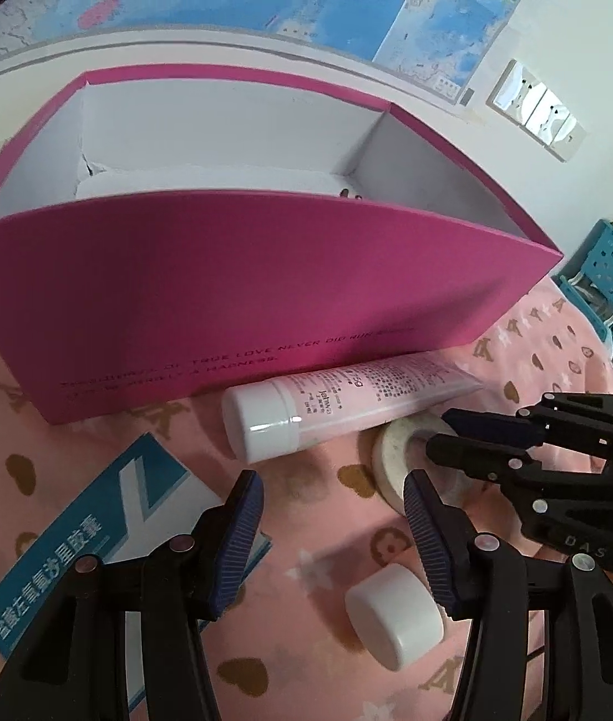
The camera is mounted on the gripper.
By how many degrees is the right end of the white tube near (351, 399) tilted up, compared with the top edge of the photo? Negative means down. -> 15
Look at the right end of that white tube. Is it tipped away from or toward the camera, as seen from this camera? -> away
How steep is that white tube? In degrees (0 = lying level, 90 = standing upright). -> 4°
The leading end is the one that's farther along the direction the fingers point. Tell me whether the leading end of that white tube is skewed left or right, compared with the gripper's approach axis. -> right
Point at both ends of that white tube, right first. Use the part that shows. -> (476, 366) and (226, 431)
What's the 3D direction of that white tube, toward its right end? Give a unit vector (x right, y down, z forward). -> [0.85, -0.14, 0.51]
